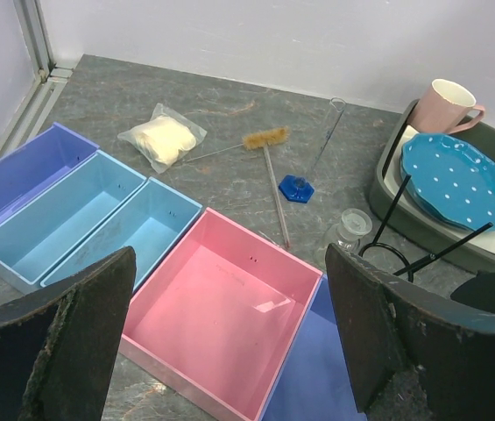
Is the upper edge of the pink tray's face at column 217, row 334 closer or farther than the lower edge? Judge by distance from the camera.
farther
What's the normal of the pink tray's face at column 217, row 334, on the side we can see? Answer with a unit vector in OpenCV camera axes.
x=0.22, y=-0.60, z=-0.77
